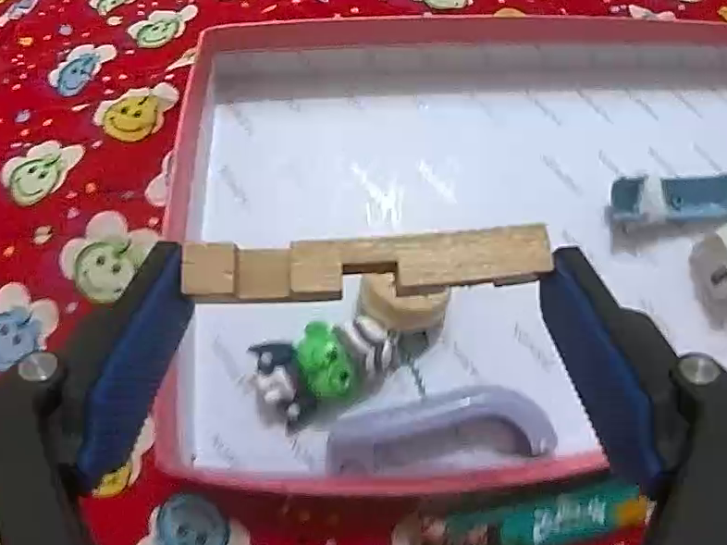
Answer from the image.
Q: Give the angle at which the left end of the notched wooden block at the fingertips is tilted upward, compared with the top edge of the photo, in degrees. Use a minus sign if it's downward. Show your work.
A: Ends: left <177, 277>; right <551, 244>
Result: -5
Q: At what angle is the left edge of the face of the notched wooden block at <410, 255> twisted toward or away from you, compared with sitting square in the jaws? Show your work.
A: Normal (right, down, forward): [0.02, -0.27, -0.96]
Line between the fingertips: [1.00, 0.00, 0.01]
Result: 0 degrees.
